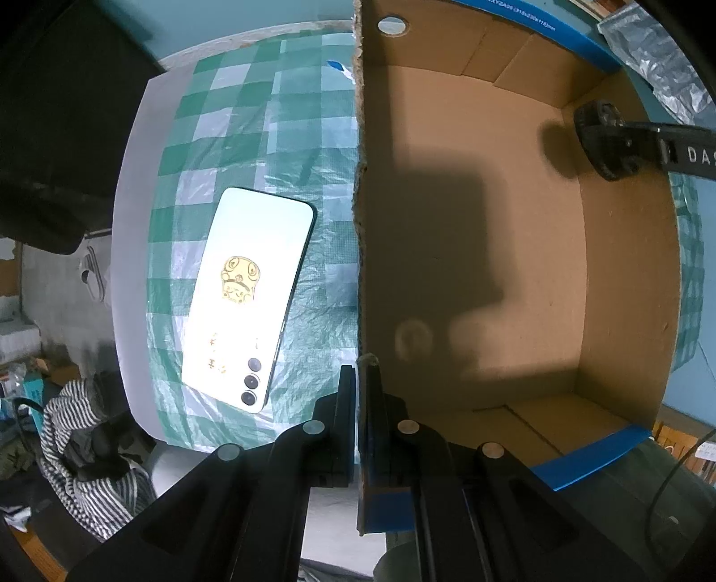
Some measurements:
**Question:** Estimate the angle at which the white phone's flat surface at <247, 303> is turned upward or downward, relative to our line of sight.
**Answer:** down by 6 deg

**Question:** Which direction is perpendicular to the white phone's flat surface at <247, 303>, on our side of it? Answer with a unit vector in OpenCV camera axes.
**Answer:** x=0.03, y=0.05, z=-1.00

